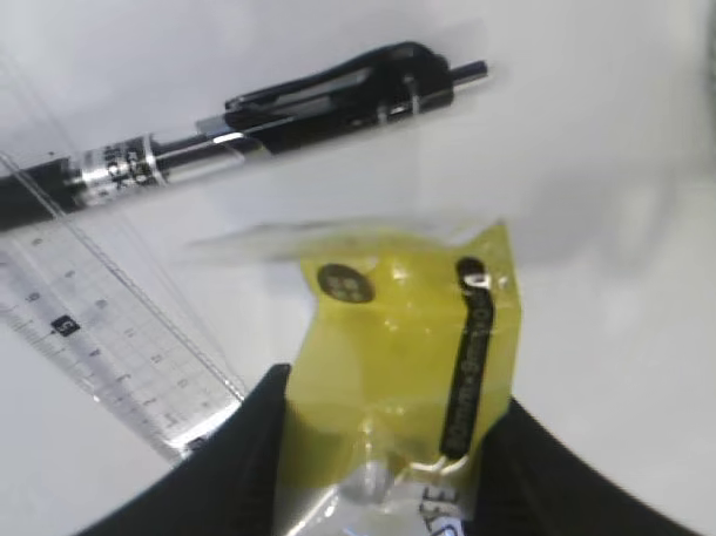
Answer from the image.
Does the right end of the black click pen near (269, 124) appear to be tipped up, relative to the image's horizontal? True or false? true
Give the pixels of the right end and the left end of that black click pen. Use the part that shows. (482, 51) and (38, 201)
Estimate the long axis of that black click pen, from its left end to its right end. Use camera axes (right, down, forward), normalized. x=0.95, y=-0.32, z=-0.05
